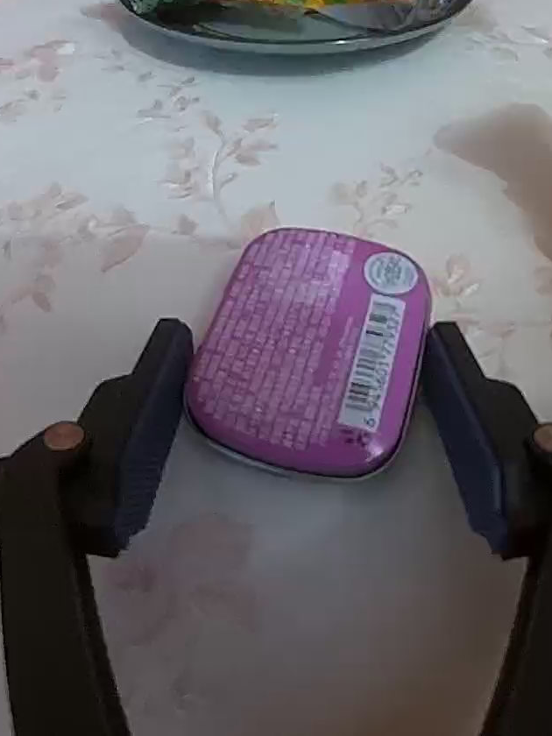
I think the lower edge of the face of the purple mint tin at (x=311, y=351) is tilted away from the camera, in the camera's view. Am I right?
nope

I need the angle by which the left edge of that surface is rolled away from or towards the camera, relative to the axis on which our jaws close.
2 degrees away from the camera

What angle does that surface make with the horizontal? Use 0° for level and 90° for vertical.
2 degrees

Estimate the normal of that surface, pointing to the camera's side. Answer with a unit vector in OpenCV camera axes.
(-0.06, -0.43, -0.90)

